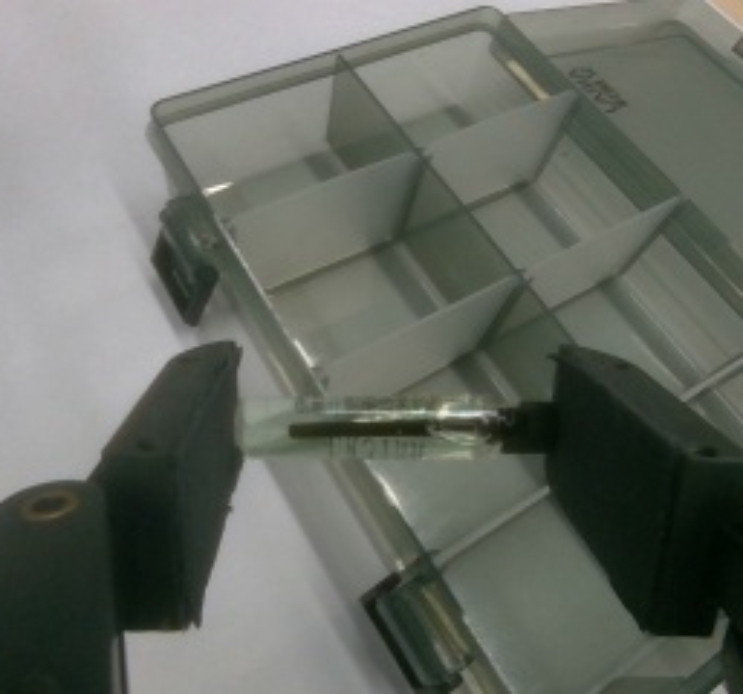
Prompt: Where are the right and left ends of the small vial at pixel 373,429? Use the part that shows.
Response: 511,427 and 238,431

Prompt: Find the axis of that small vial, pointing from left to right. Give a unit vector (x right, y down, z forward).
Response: [1.00, -0.02, 0.01]

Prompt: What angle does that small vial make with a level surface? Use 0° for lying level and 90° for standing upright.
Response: 9°

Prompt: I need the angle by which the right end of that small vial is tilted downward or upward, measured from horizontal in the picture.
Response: up by 1°

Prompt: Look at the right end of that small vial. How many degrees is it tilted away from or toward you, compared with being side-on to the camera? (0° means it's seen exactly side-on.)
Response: away by 1°

